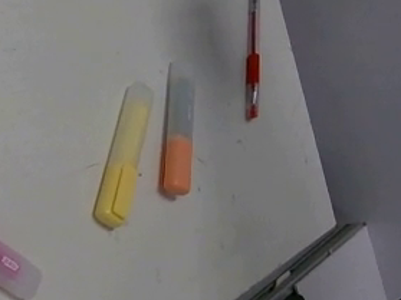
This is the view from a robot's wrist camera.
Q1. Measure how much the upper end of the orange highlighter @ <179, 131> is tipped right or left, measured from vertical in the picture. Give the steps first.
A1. Ends: upper <184, 63>; lower <173, 195>
Result: Right by 5°.

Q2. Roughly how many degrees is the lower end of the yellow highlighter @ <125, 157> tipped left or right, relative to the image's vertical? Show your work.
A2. Ends: lower <108, 227>; upper <142, 82>
Result: Left by 13°.

